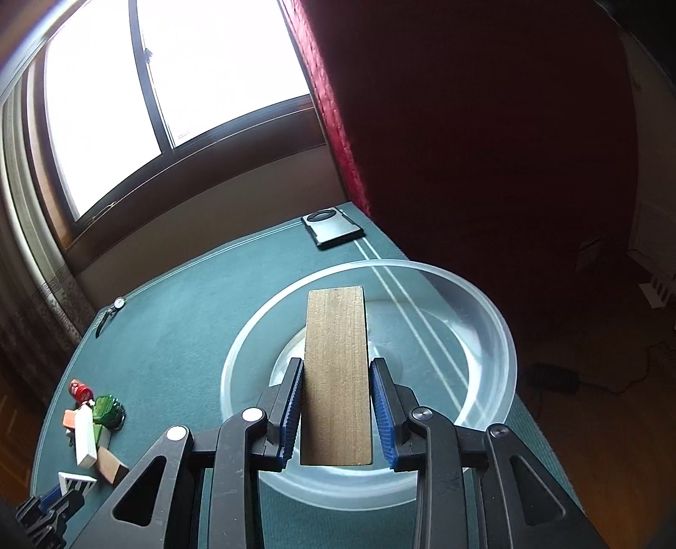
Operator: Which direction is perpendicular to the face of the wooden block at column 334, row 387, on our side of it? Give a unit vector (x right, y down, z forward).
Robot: [-0.14, -0.65, -0.75]
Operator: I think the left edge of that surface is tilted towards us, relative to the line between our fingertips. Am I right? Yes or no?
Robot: no
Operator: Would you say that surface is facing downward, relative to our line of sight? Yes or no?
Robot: no
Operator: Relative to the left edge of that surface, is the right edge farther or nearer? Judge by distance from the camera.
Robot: nearer
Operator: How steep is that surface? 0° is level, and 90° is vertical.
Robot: 16°
